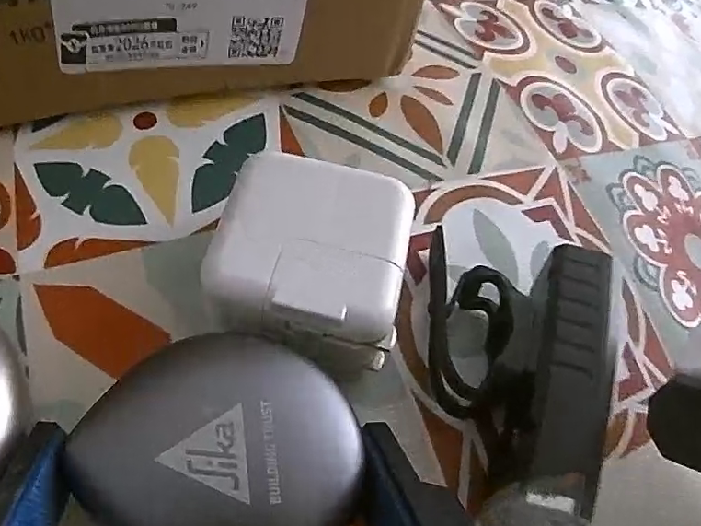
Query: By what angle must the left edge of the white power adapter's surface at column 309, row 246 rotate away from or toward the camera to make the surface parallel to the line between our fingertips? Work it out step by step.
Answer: Normal (right, down, forward): [0.14, -0.52, -0.84]
Line between the fingertips: [0.97, 0.01, 0.26]
Result: turn it 5° toward the camera
